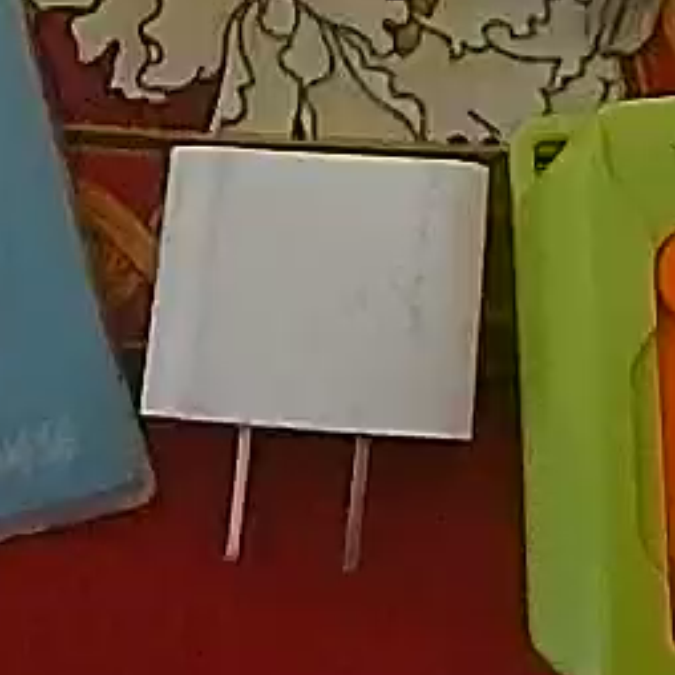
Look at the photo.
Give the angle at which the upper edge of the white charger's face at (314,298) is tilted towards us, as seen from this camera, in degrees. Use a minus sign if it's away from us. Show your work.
Normal (right, down, forward): (-0.09, -0.08, -0.99)
Result: -6

